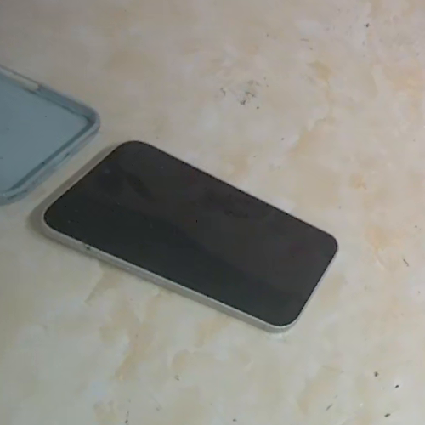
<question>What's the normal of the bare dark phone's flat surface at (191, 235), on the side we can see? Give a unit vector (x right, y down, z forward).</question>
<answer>x=0.14, y=-0.52, z=-0.84</answer>
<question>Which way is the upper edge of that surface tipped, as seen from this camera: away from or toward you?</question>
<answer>Away from me.</answer>
